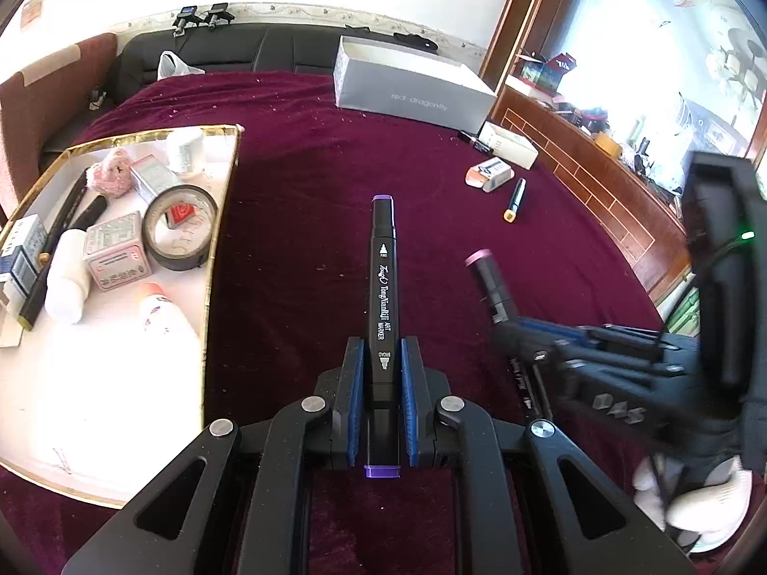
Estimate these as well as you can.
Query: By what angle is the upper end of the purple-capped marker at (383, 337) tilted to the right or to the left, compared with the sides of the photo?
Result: 0 degrees
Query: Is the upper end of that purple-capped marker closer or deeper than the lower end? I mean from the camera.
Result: deeper
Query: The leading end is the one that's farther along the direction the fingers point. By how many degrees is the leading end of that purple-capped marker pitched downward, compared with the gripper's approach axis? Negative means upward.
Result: -38
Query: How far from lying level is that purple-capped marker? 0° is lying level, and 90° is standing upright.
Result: 6 degrees
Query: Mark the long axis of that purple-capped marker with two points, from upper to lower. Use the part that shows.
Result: (382, 194) and (384, 477)
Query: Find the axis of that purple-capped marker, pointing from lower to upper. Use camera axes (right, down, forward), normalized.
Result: [-0.01, -0.83, 0.55]
